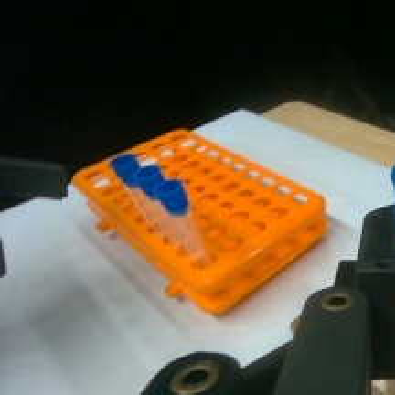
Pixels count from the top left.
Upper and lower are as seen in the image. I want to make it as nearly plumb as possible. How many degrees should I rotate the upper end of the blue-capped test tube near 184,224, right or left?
turn it 3° left
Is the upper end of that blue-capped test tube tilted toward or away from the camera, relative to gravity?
toward
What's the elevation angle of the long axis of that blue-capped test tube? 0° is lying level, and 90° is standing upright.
81°
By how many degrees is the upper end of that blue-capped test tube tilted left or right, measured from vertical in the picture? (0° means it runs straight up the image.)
23° left
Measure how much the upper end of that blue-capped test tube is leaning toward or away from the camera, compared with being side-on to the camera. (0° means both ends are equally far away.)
42° toward
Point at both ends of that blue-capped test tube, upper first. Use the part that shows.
166,180 and 201,266
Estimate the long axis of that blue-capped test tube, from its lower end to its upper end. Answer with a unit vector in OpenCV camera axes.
[-0.24, -0.75, -0.62]
